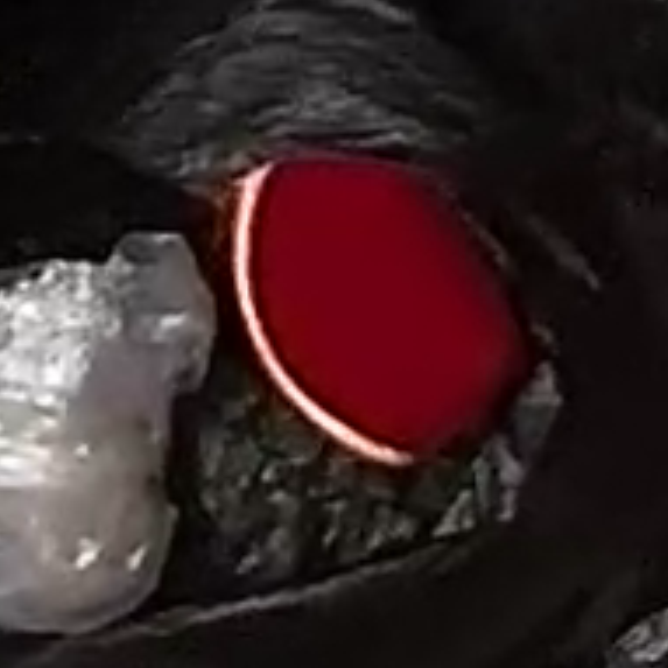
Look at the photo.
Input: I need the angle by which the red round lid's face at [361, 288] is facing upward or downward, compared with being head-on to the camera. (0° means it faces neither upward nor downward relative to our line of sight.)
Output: 2° upward
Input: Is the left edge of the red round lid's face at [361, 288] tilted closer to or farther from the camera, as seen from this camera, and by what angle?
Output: 3° closer to the camera
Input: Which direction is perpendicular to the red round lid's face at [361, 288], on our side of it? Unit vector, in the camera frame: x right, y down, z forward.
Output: [0.03, -0.01, -1.00]
